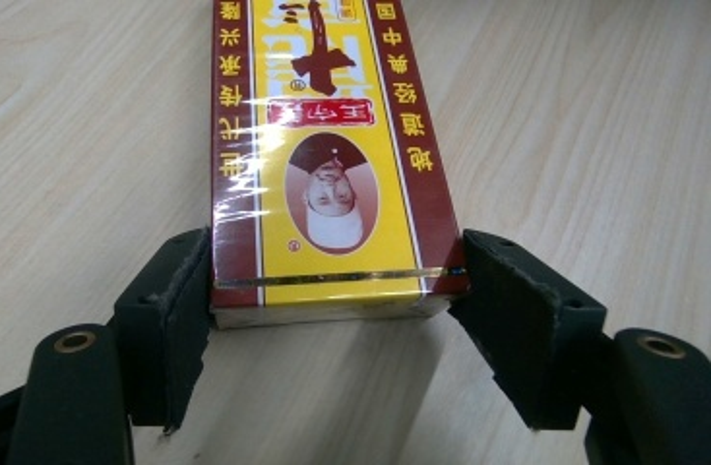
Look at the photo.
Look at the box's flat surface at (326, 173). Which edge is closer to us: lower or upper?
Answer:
lower
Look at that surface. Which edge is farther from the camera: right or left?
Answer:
right
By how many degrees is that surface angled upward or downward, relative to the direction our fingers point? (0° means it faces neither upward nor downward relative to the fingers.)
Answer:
up by 40°
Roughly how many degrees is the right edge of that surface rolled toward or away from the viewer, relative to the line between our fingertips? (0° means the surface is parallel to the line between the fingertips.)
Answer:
away by 4°
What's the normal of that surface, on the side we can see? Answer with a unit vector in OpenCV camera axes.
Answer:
[0.19, -0.39, -0.90]
